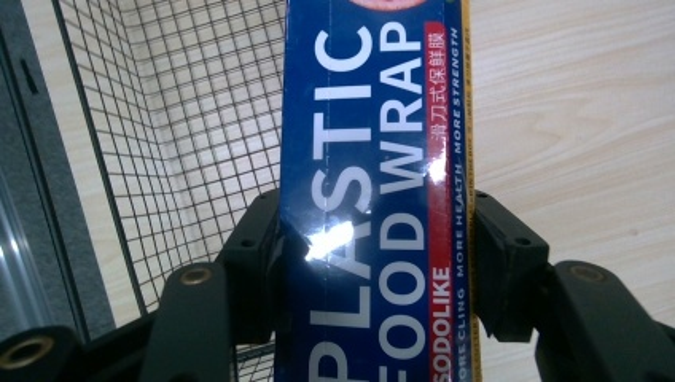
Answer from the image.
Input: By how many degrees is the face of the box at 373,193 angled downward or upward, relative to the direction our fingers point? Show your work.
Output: Normal (right, down, forward): x=-0.14, y=-0.09, z=-0.99
Fingers: x=0.00, y=-0.30, z=0.95
Result: up by 23 degrees
